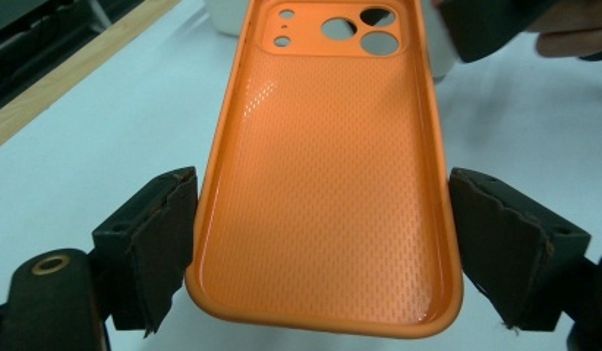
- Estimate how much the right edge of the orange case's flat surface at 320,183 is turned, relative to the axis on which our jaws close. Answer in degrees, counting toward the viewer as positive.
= 1
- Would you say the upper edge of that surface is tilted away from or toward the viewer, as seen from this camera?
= away from the viewer
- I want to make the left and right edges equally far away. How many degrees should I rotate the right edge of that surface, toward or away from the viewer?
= turn it toward the viewer by 4°
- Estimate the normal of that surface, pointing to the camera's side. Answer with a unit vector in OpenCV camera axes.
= x=0.01, y=-0.49, z=-0.87
